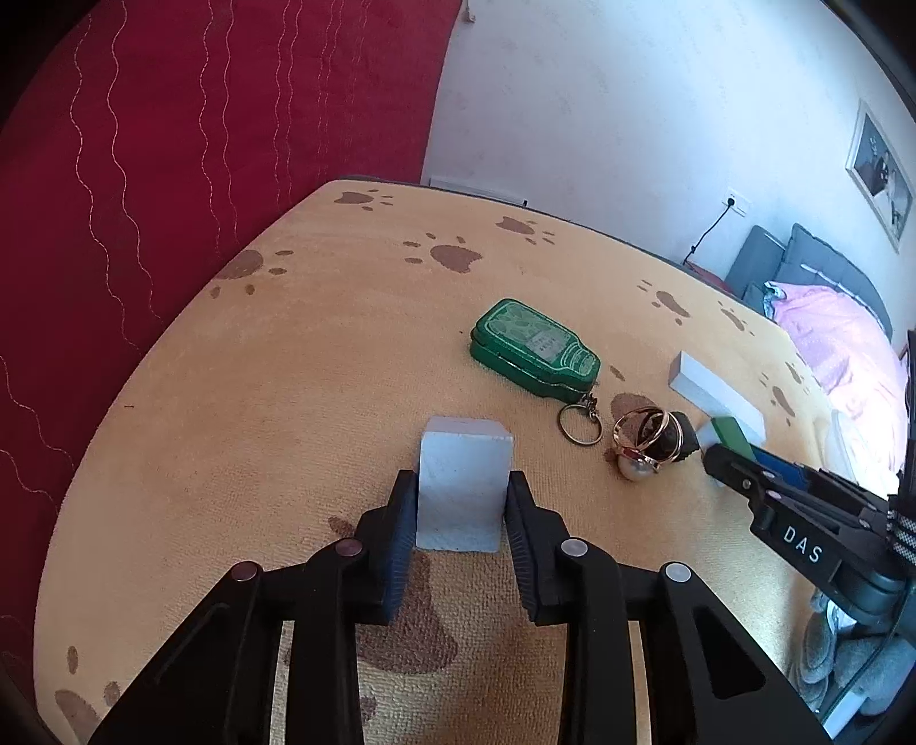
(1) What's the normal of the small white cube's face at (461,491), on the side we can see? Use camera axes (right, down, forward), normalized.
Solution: (0.01, 0.02, -1.00)
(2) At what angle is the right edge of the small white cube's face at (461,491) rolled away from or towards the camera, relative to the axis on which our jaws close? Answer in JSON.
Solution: {"direction": "none", "degrees": 0}
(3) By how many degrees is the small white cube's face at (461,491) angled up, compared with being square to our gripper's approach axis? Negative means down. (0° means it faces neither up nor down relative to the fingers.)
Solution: 11
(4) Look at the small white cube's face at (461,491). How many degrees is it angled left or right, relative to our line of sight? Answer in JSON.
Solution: {"direction": "right", "degrees": 1}
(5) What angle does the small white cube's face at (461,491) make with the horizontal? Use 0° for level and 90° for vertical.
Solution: 47°
